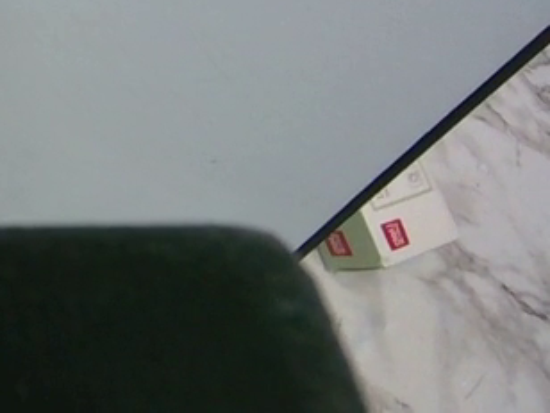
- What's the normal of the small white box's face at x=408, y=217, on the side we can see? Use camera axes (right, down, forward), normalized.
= [0.71, -0.05, -0.71]
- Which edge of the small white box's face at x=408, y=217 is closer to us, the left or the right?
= left
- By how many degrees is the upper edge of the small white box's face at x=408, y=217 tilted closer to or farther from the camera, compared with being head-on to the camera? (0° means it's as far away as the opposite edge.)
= 6° farther
